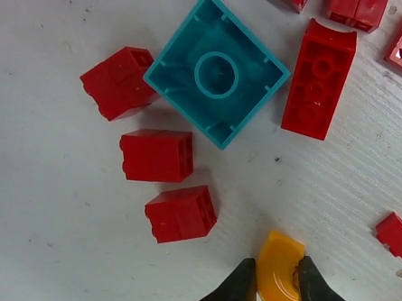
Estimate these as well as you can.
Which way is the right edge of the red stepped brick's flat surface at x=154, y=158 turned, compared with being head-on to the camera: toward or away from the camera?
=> Toward the camera
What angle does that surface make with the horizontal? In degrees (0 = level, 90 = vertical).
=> 1 degree
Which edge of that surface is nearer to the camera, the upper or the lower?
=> The upper edge
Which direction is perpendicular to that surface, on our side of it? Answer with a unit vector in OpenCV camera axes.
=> (-0.29, 0.22, -0.93)
